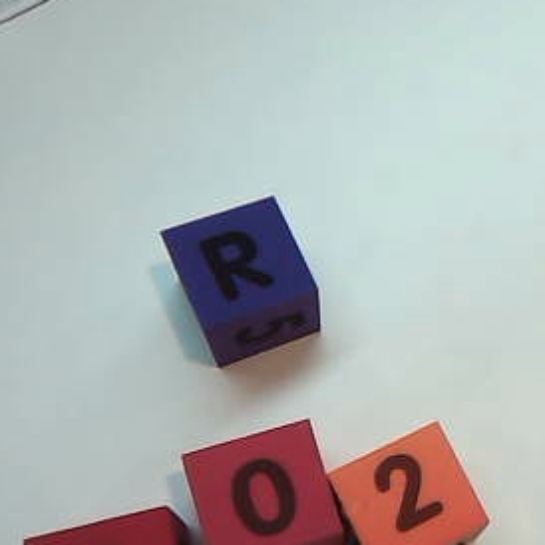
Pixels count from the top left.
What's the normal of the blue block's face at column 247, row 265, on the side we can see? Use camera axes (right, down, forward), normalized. (-0.07, -0.40, -0.91)
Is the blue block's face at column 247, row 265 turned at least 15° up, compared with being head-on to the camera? yes
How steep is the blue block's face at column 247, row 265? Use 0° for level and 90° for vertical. 1°
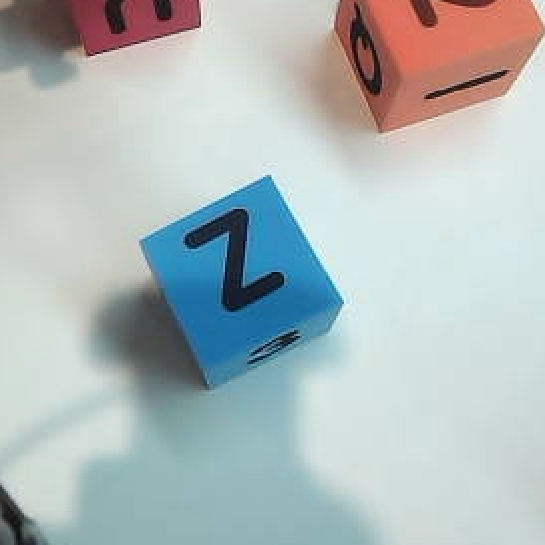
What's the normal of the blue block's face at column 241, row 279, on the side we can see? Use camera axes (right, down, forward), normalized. (0.05, -0.23, -0.97)
